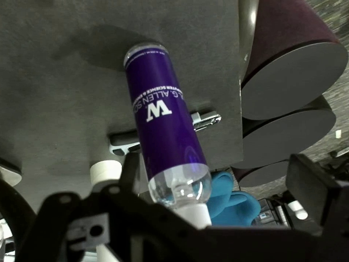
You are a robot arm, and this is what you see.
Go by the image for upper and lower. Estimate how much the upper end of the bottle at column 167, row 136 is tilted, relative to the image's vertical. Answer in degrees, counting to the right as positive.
-16
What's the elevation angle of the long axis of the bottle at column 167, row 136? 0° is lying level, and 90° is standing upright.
89°
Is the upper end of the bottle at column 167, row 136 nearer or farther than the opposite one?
farther
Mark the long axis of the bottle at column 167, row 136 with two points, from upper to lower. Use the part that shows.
column 141, row 43 and column 193, row 230
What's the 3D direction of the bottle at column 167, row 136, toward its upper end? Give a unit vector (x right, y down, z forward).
x=-0.25, y=-0.84, z=0.49
